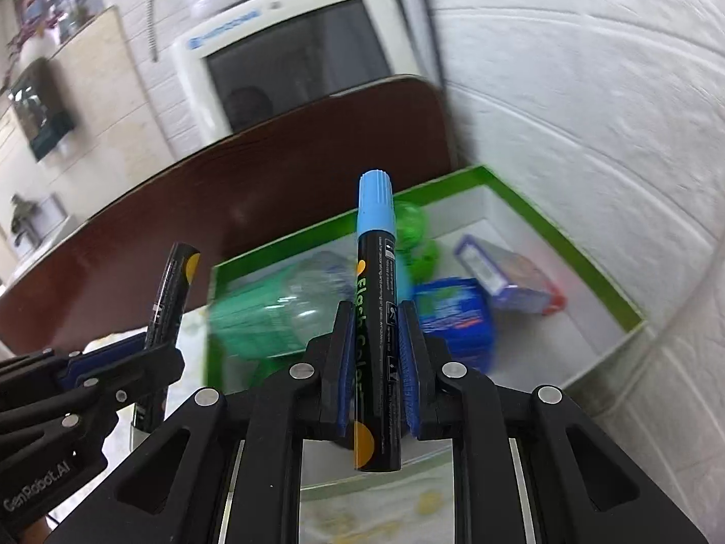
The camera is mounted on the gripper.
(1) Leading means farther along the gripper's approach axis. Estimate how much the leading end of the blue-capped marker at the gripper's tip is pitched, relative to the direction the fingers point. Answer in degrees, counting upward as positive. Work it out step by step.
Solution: Ends: upper column 378, row 170; lower column 376, row 471
Axis, lower to upper (right, down, forward): [0.03, -0.87, 0.49]
Fingers: [0.04, -0.38, 0.92]
Result: 38
